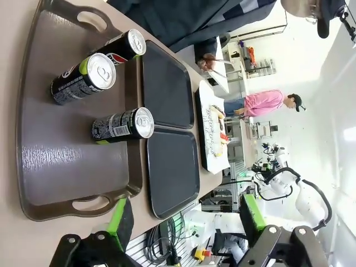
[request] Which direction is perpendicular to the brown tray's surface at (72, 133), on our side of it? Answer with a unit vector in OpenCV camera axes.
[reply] [0.88, -0.12, -0.45]
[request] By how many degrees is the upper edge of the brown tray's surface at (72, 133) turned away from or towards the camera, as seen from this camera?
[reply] away by 8 deg
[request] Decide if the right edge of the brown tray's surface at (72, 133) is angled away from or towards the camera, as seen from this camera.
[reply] away
